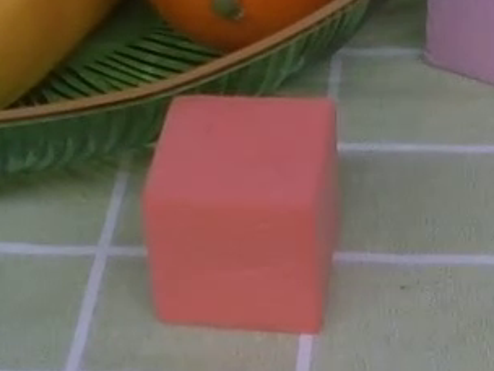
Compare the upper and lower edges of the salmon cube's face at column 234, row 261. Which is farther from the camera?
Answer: the lower edge
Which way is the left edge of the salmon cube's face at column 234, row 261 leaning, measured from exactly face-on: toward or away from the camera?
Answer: away from the camera
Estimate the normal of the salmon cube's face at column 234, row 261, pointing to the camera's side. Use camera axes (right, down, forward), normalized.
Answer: x=-0.14, y=0.63, z=-0.76
